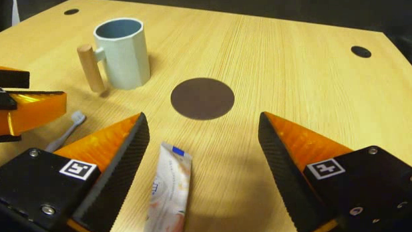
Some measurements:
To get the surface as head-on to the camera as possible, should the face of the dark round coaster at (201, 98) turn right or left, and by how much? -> turn it 1 degree right
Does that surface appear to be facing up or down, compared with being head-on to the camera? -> up
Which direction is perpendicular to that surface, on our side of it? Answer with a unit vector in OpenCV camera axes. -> [0.00, -0.54, -0.84]
